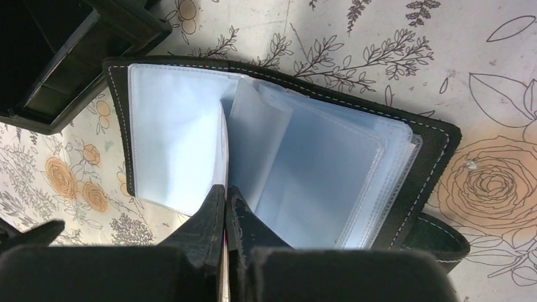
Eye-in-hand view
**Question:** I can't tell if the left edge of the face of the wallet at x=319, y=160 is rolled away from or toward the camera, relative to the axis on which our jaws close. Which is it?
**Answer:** away from the camera

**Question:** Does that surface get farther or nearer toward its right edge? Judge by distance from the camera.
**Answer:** nearer

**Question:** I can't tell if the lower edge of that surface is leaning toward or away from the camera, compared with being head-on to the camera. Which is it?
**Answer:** away from the camera

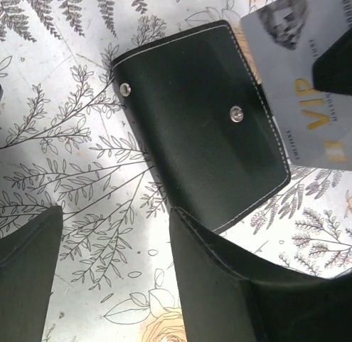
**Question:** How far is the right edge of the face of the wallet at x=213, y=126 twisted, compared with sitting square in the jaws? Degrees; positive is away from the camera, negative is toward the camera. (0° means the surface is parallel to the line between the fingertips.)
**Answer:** 18

